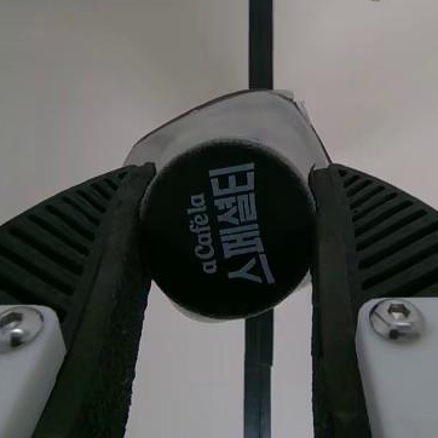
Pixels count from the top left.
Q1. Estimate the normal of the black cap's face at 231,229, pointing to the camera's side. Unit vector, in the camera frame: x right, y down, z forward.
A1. (-0.09, 0.36, -0.93)

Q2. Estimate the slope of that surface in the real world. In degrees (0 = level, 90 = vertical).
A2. 20°

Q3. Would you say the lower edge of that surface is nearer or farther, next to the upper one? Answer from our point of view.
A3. Farther

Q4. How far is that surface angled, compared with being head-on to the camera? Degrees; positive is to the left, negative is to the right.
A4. 4

